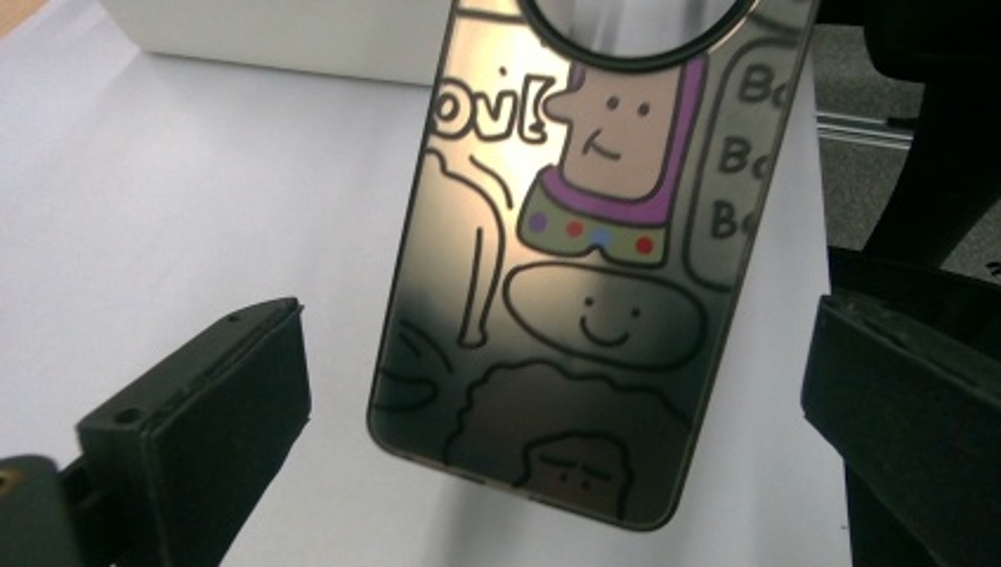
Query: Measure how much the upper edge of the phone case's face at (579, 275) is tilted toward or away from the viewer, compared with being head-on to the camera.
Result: 3 deg toward the viewer
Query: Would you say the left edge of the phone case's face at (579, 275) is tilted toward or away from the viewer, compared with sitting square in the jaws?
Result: Away from the viewer
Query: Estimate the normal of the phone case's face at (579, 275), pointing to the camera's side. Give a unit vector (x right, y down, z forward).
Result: x=-0.20, y=0.07, z=-0.98
